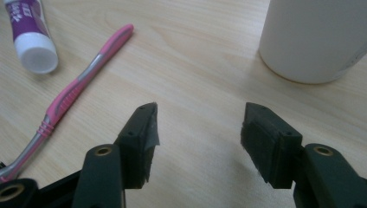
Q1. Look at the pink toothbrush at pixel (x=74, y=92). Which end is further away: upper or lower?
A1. Upper.

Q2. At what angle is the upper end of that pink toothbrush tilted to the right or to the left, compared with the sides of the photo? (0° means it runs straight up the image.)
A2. 39° right.

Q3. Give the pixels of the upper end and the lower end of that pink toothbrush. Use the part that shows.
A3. (x=130, y=23) and (x=1, y=181)

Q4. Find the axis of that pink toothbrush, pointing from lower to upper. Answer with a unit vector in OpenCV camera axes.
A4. [0.42, -0.82, 0.40]

